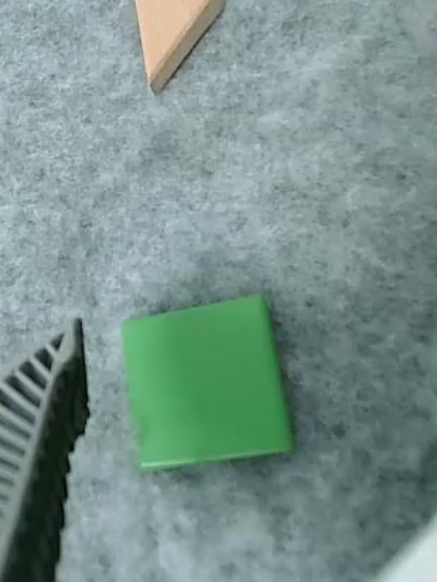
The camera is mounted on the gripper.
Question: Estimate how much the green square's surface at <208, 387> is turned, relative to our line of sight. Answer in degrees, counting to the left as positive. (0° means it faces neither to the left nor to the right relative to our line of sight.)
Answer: 12

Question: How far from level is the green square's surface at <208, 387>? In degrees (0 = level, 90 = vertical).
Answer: 2 degrees

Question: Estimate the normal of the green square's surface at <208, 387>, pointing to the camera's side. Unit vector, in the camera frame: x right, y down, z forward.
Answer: [-0.20, -0.16, -0.97]

